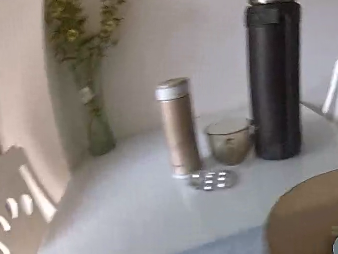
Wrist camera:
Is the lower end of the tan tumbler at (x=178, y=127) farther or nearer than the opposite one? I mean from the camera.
Farther.

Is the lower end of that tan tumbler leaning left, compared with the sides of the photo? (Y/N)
N

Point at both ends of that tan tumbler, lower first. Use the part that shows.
(x=189, y=176) and (x=171, y=79)

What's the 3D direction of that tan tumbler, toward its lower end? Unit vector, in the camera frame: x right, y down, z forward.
(0.22, 0.94, 0.27)

